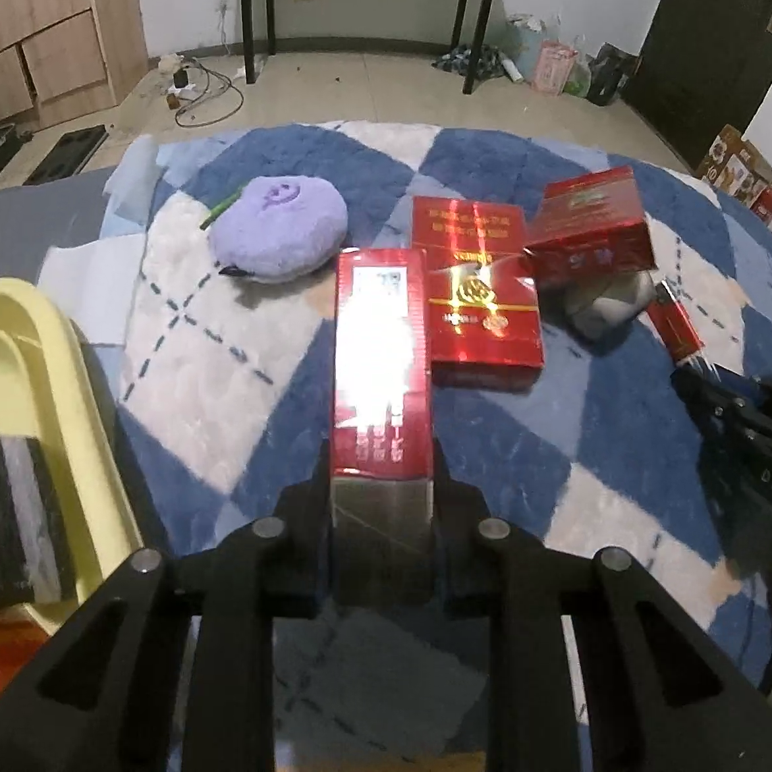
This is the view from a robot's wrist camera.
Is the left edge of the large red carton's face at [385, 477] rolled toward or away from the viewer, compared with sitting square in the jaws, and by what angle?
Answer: 6° away from the viewer
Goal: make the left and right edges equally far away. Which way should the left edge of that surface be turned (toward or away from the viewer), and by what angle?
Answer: turn it 4° toward the viewer
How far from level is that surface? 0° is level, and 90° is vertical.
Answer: 10°
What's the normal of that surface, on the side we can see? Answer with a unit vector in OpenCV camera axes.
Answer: x=-0.06, y=-0.27, z=-0.96
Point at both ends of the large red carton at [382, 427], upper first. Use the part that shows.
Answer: [380, 248] and [383, 605]
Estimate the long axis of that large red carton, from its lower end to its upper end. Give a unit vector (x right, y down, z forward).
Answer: x=-0.01, y=-0.97, z=0.25
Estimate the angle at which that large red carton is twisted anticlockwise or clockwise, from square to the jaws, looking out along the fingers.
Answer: 0°
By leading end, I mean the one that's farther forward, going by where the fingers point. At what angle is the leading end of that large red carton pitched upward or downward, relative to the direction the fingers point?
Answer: 55° upward
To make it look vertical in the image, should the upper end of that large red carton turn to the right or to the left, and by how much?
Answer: turn it 1° to the right
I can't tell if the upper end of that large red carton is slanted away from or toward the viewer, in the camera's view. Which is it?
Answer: away from the viewer
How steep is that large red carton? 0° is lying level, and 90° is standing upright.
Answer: 6°
